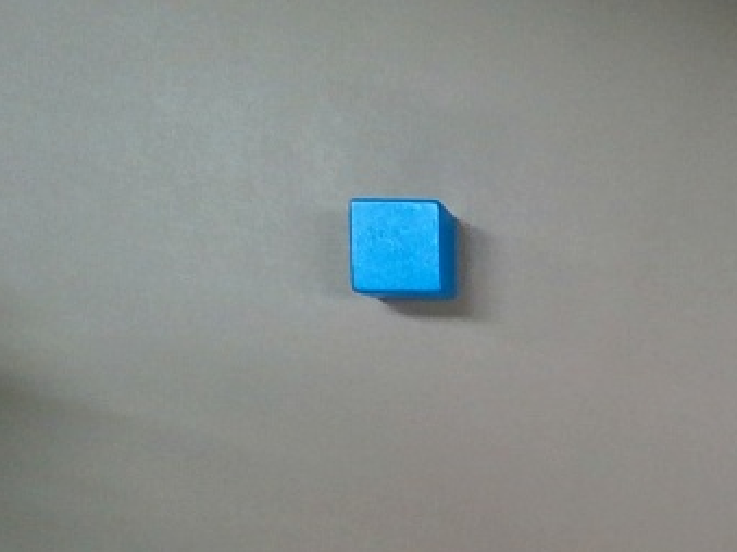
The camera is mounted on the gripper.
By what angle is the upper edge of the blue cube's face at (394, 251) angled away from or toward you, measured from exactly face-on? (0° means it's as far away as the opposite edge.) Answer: 4° away from me
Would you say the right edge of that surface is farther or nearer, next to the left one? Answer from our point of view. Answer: Nearer
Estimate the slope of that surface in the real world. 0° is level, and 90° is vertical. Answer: 2°
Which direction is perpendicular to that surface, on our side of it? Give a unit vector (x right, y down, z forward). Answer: x=-0.25, y=-0.04, z=-0.97
